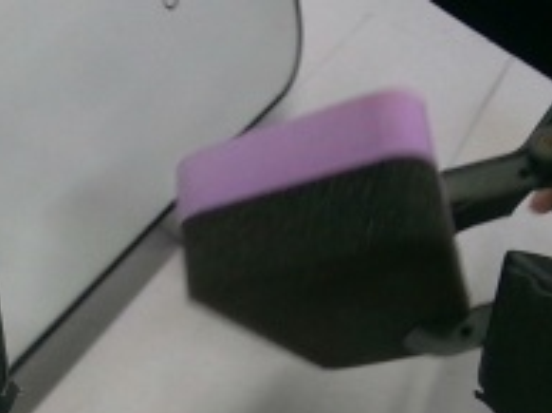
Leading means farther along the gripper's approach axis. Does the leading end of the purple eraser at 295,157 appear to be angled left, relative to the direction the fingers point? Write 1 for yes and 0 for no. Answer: 1
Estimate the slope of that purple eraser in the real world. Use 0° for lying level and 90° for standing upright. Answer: 41 deg
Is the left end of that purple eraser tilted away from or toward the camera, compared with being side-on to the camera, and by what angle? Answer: 9 deg away
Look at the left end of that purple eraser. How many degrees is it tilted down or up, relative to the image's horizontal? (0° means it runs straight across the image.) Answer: 17 deg down
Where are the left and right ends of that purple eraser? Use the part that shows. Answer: 173,194 and 427,117
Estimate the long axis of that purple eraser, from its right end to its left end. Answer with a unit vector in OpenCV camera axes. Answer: [-0.95, 0.25, 0.20]
